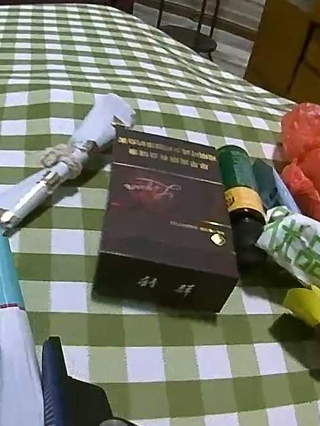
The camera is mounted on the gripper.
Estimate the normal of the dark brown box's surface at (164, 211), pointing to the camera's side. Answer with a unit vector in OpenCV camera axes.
x=0.25, y=-0.70, z=-0.67
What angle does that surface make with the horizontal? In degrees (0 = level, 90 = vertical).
1 degree.
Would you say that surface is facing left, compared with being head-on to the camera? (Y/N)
N
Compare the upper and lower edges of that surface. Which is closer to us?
Lower.
